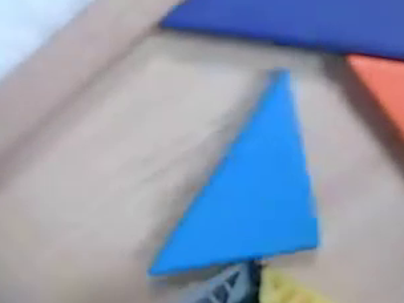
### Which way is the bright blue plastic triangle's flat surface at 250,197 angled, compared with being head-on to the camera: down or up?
down

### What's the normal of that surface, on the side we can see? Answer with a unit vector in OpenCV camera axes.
(-0.13, 0.11, -0.99)

